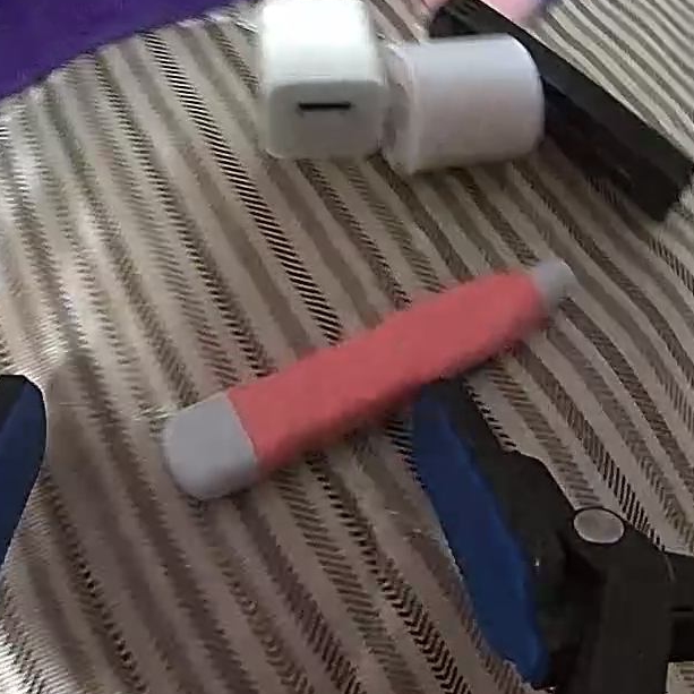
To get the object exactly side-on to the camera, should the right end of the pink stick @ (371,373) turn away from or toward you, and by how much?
turn it 20° toward me
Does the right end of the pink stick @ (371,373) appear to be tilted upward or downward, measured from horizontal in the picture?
up
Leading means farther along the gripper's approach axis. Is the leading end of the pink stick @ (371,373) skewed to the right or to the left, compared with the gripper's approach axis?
right
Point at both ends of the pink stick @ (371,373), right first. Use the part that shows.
(567,265) and (168,468)
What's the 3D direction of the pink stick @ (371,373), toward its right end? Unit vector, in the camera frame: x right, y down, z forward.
[0.86, -0.42, 0.30]
